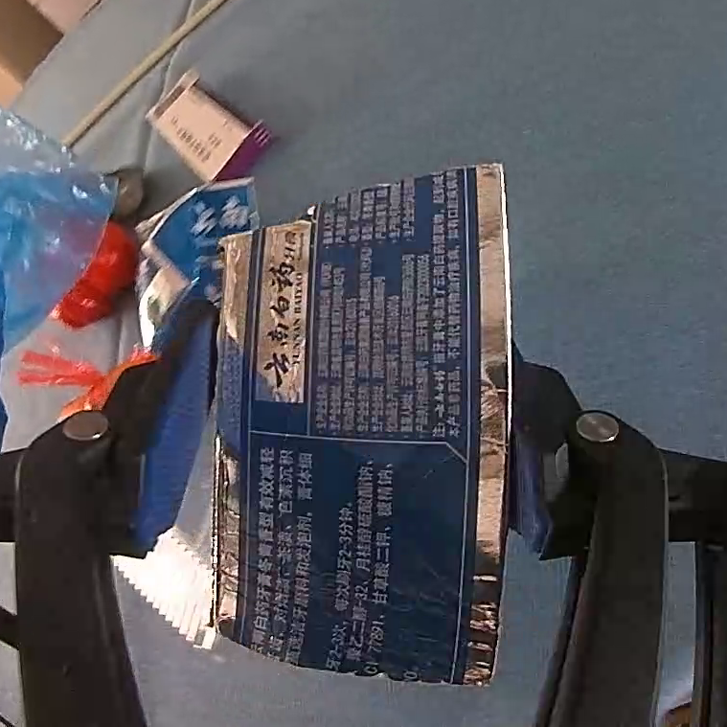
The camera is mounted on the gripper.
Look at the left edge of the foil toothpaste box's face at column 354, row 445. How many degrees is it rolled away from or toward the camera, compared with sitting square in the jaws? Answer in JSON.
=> {"direction": "away", "degrees": 28}
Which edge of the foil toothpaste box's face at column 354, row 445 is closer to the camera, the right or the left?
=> right
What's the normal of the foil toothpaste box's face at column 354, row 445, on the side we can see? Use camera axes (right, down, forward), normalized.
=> [-0.42, -0.11, -0.90]
